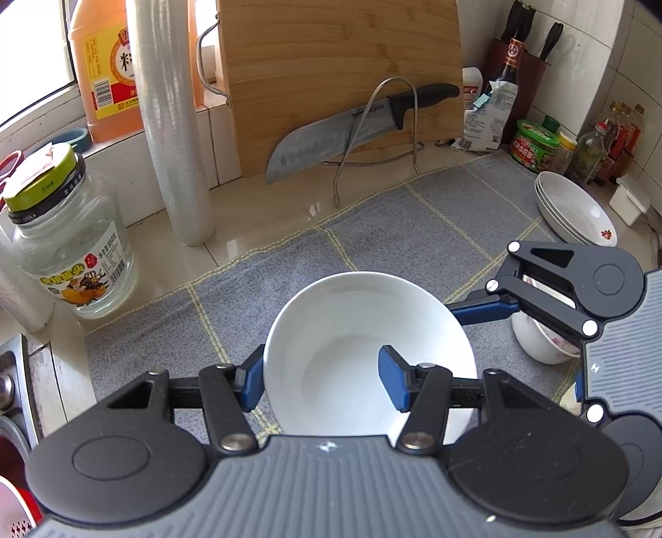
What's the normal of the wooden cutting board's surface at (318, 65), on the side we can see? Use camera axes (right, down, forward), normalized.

x=0.53, y=0.40, z=-0.75

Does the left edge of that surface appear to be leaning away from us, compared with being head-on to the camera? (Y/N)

N

